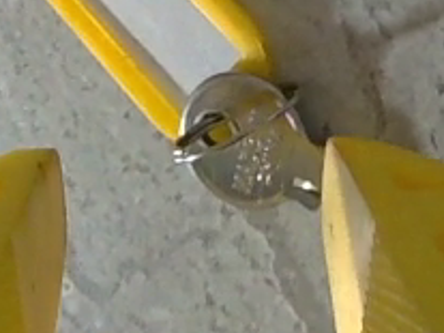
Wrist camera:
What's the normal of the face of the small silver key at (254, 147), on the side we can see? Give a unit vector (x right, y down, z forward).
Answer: (-0.42, 0.44, -0.79)
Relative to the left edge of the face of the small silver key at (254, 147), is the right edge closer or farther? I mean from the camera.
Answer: closer
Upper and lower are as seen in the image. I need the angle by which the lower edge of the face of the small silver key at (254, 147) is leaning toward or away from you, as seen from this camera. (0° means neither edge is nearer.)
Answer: away from me by 28°
